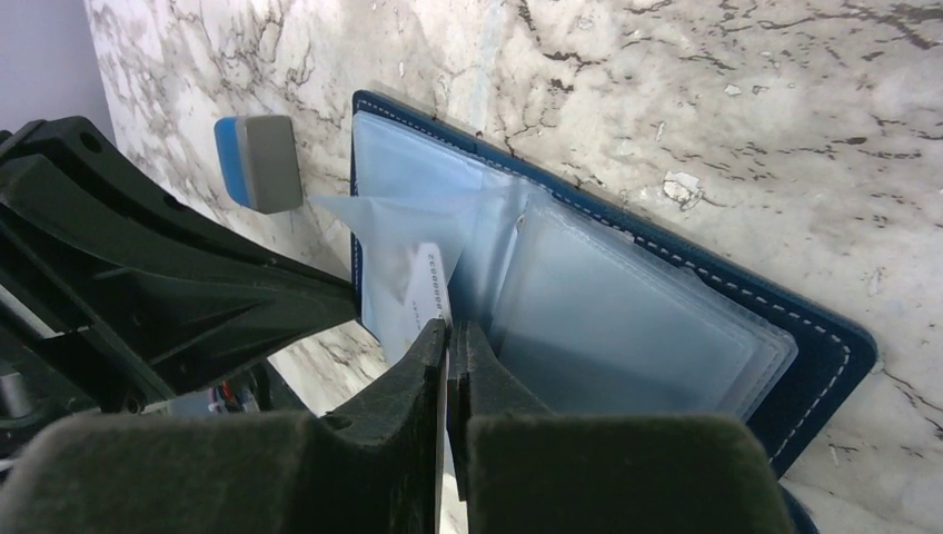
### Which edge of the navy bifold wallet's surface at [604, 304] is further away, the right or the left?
the left edge

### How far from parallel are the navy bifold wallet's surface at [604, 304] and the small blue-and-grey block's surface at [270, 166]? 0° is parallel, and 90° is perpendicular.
86°

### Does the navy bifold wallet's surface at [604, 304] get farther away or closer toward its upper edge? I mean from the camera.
closer

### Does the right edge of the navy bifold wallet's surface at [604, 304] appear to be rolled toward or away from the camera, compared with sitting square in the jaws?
toward the camera

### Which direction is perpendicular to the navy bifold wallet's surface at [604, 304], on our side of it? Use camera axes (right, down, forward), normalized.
[-0.68, 0.19, -0.71]

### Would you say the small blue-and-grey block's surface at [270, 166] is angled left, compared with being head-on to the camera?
no

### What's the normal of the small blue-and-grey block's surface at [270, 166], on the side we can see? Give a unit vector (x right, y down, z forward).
[0.69, 0.23, -0.69]

